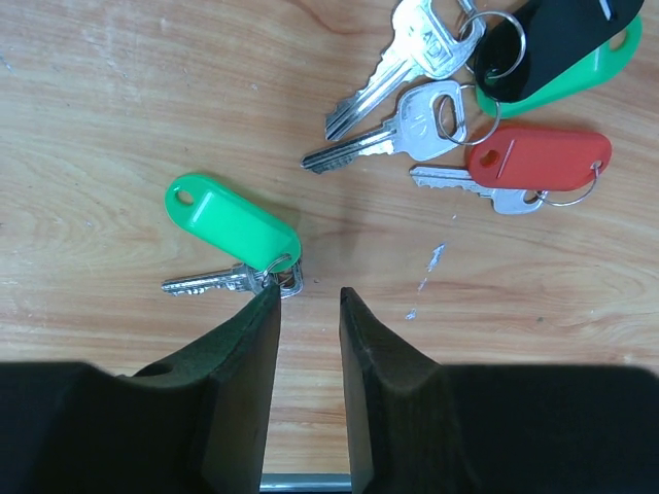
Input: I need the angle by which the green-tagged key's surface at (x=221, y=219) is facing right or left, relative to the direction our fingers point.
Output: Right by 3 degrees
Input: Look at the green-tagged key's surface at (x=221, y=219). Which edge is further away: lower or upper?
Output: The lower edge
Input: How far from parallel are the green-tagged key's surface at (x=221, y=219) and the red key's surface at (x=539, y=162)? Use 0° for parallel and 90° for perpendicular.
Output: 10 degrees
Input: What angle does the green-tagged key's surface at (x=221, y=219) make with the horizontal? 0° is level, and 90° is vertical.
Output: 10 degrees
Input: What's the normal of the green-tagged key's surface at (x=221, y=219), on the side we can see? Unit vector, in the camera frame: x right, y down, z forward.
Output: (0.05, 0.46, -0.89)
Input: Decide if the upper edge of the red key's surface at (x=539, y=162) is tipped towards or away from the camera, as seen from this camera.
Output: Towards the camera
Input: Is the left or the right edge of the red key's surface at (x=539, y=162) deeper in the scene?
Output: The right edge
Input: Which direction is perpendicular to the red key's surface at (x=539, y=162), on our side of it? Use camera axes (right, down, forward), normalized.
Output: (0.08, 0.61, -0.79)
